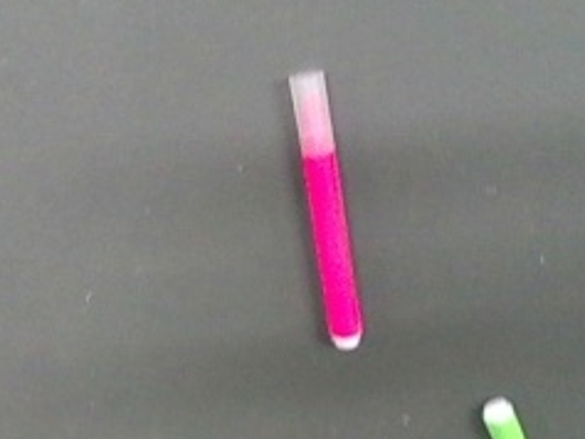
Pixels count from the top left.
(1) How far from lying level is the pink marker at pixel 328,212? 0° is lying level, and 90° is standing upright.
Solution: 3°
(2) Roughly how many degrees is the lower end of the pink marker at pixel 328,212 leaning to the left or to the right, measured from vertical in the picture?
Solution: 9° to the right
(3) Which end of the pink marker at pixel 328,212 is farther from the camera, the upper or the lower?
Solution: The lower end
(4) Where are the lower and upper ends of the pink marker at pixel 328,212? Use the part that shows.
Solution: 349,349 and 305,71
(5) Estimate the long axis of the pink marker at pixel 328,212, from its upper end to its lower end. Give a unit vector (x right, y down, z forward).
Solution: (0.17, 0.95, 0.25)
